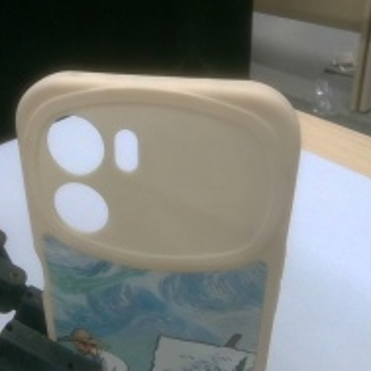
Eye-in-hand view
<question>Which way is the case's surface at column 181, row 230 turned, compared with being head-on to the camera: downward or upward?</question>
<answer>Downward.</answer>
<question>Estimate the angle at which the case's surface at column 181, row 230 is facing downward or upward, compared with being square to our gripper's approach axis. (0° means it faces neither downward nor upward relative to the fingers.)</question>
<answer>Downward by 6°.</answer>
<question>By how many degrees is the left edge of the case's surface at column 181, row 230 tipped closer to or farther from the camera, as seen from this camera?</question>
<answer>Farther from the camera by 8°.</answer>
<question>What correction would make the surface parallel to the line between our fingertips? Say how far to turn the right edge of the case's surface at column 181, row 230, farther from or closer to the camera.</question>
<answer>Turn it farther from the camera by 10°.</answer>
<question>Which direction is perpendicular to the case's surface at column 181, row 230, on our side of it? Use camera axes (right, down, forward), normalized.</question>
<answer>[-0.10, 0.50, -0.86]</answer>
